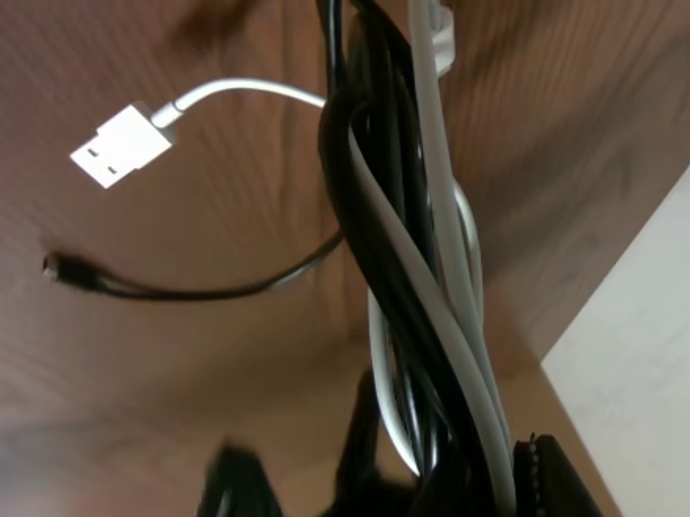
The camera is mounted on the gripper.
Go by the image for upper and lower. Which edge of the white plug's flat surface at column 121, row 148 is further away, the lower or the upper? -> The lower edge.
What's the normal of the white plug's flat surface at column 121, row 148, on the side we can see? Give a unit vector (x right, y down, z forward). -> (0.31, 0.82, -0.48)
